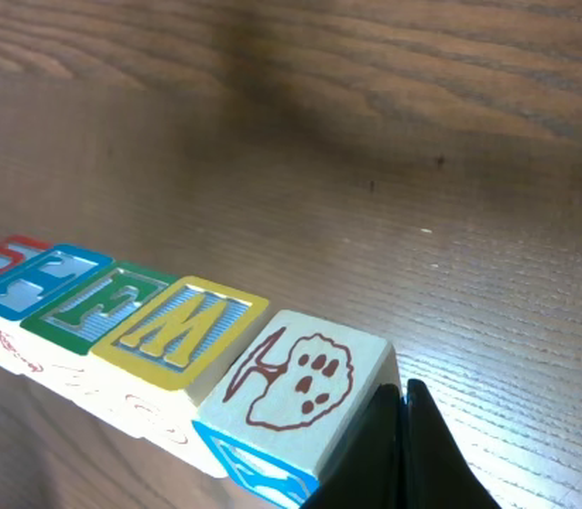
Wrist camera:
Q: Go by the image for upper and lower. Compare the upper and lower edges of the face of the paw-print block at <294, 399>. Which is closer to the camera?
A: the lower edge
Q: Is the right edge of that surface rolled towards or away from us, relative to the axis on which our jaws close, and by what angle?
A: towards us by 7°
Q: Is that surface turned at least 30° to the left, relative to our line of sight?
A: no
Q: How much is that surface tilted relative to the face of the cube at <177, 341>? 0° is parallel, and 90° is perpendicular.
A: 5°
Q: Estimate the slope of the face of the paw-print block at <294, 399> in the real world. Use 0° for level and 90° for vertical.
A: 49°
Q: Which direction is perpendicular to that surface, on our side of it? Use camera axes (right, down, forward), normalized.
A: [-0.25, -0.75, -0.61]
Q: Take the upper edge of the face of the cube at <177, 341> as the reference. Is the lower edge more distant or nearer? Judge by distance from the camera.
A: nearer
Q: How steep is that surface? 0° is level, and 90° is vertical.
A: 53°
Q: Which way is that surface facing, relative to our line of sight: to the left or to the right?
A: to the left
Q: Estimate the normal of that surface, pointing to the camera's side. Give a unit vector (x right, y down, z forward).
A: [-0.25, -0.81, -0.54]
